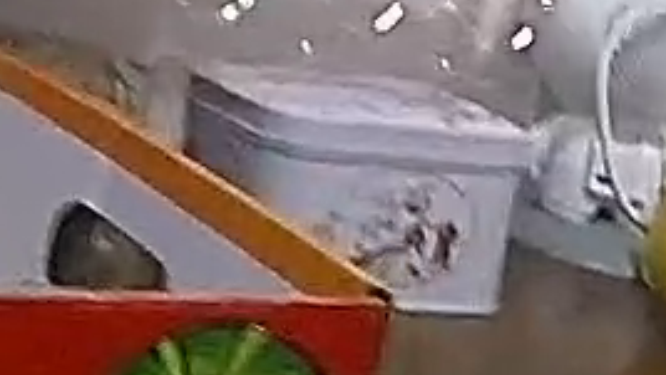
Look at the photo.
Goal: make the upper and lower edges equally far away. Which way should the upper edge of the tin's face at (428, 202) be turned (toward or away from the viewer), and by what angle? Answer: Turn it away from the viewer by 16 deg.
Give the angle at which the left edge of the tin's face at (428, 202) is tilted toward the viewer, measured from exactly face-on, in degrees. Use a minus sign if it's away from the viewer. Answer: 36
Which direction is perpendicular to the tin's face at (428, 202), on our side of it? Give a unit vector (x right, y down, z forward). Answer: [0.53, 0.21, -0.82]
